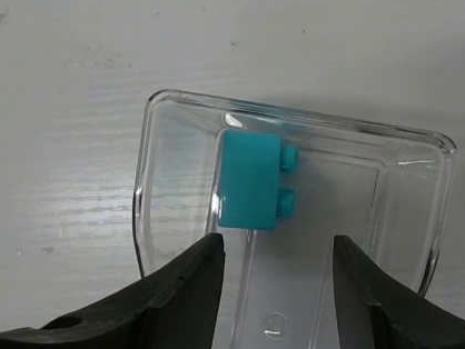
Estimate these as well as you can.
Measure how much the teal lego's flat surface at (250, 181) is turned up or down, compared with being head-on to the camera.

down by 2°

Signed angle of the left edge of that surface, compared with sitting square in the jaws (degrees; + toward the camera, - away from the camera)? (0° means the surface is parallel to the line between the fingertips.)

0

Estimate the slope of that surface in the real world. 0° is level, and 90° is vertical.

3°

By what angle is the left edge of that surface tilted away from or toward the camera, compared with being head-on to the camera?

away by 6°

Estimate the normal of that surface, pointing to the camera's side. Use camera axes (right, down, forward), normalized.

(-0.15, 0.01, -0.99)

